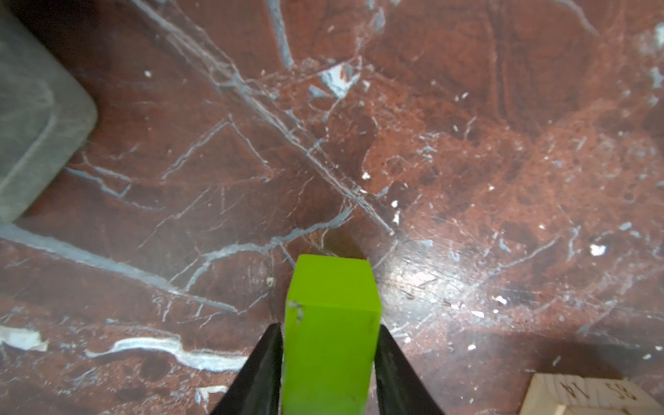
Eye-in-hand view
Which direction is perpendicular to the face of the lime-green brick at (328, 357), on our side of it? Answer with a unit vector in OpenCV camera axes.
[0.02, 0.24, -0.97]

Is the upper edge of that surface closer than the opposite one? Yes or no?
yes

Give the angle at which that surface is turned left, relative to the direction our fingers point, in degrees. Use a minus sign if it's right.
0

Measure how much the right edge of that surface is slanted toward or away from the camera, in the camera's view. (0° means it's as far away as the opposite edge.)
0 degrees

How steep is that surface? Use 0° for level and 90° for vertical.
2 degrees

